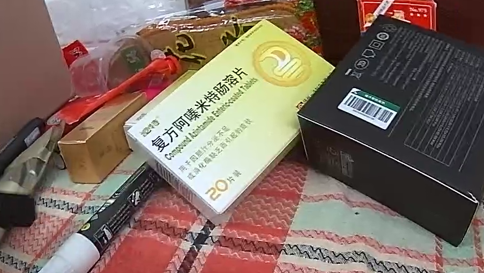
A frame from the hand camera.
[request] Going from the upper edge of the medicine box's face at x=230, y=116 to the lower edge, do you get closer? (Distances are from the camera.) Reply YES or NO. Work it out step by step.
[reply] Normal (right, down, forward): x=0.11, y=-0.49, z=-0.87
Result: YES
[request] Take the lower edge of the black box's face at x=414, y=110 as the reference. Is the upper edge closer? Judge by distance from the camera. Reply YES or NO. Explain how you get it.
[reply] Normal (right, down, forward): x=-0.24, y=-0.61, z=-0.75
Result: NO
